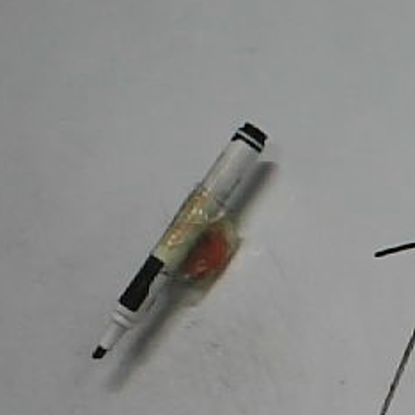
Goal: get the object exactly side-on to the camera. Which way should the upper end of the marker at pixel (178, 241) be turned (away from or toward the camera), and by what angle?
Turn it away from the camera by 3 degrees
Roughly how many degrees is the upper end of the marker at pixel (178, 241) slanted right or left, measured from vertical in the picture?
Right by 36 degrees
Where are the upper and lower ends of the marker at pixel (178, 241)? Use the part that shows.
(260, 130) and (93, 357)
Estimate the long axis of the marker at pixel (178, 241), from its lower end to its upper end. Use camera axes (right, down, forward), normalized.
x=0.58, y=-0.82, z=0.00
